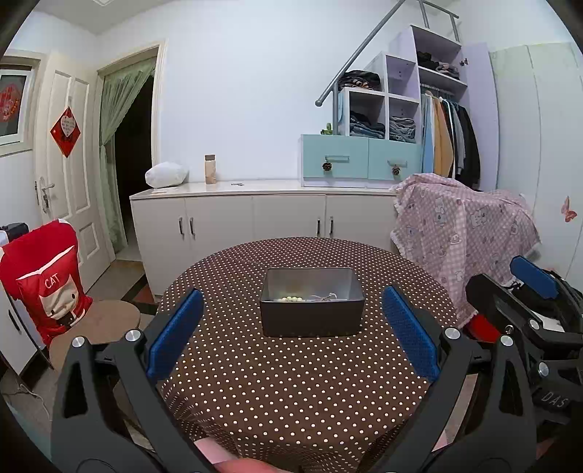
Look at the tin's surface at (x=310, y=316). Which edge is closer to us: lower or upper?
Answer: Upper.
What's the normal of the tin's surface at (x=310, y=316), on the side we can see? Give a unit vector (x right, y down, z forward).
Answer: [-0.02, 0.37, -0.93]
